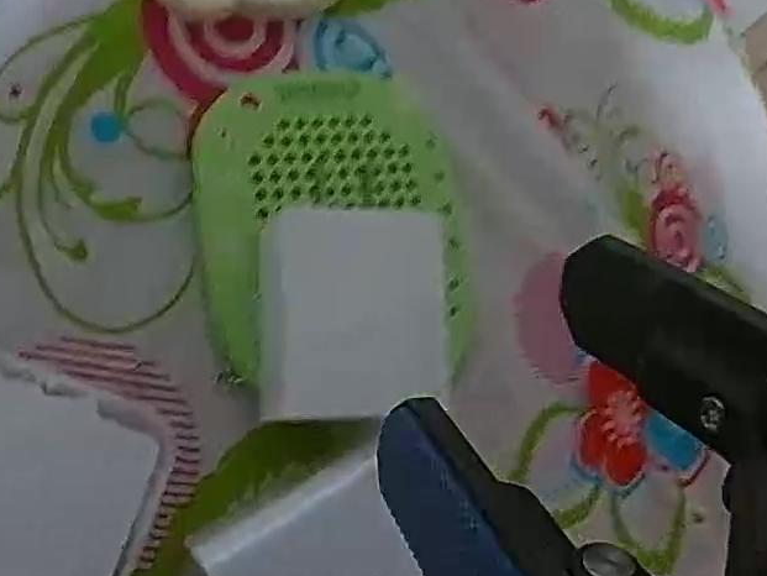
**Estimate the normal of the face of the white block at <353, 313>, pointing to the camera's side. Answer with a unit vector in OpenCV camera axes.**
(0.36, -0.20, -0.91)

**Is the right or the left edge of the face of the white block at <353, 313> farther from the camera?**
The right edge

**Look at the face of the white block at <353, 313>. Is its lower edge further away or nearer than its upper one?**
Nearer

